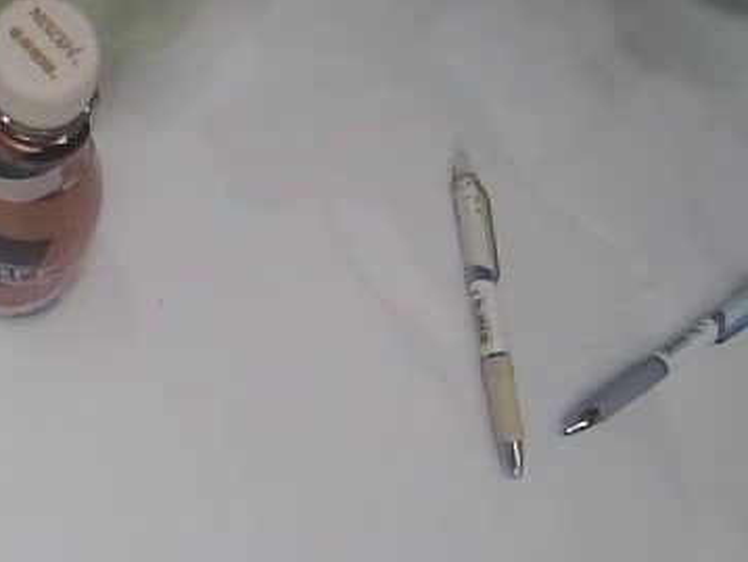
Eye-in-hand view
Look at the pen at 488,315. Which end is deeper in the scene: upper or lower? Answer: Upper.
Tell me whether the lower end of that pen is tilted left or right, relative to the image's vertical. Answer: Right.
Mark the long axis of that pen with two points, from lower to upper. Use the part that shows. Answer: 514,478 and 462,147
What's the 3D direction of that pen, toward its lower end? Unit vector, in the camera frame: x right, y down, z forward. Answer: [0.15, 0.93, -0.34]
